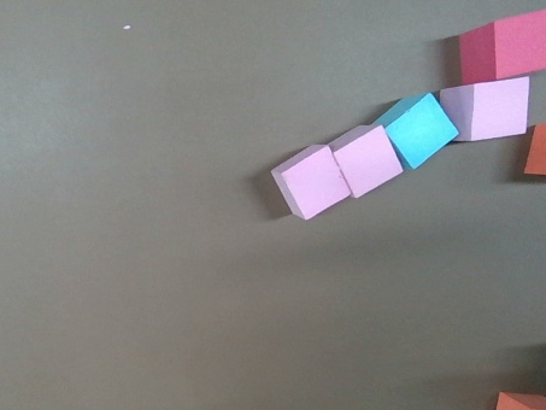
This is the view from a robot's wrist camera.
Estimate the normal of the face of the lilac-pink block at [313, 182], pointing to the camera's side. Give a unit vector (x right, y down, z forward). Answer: [0.23, 0.13, -0.97]
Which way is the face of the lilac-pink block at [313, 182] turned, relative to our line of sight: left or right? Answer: Right
